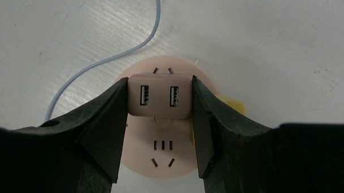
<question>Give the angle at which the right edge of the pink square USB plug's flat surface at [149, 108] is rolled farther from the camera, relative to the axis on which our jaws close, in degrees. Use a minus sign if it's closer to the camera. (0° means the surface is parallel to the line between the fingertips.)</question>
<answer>-3</answer>
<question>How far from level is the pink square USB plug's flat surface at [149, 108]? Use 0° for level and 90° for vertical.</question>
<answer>5°</answer>
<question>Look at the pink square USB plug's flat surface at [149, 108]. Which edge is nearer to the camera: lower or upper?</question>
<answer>the upper edge</answer>
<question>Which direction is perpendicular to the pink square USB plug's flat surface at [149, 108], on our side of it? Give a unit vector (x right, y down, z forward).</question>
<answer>[-0.04, 0.19, -0.98]</answer>
